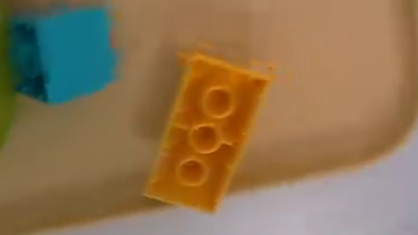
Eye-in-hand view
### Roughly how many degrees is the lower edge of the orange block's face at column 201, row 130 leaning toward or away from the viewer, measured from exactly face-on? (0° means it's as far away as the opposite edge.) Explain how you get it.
Normal (right, down, forward): x=-0.02, y=0.37, z=-0.93
Result: 24 degrees away

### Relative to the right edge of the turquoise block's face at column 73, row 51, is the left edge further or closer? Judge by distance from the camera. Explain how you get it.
Normal (right, down, forward): x=0.66, y=0.24, z=-0.71
Result: closer

